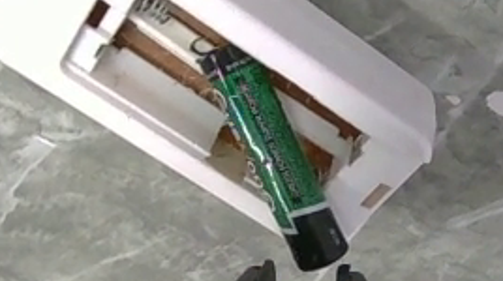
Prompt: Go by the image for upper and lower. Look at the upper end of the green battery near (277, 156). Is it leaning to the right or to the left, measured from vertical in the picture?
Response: left

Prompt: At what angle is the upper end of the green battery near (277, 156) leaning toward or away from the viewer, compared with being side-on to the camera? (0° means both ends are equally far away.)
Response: 8° toward

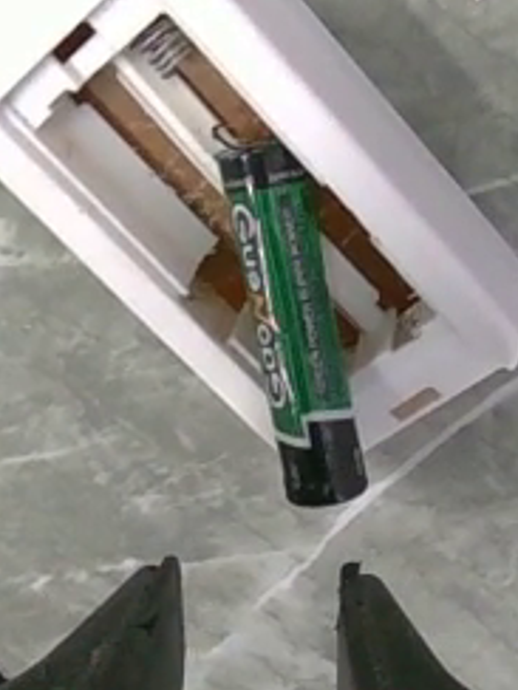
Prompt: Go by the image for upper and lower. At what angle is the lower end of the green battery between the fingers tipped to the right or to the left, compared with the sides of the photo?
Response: 10° right

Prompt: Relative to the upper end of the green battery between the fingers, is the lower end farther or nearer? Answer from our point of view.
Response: farther

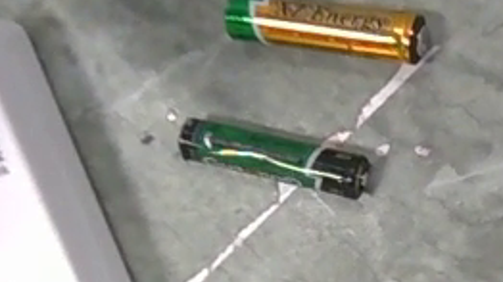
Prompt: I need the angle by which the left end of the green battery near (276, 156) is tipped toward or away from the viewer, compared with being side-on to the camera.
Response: 22° away

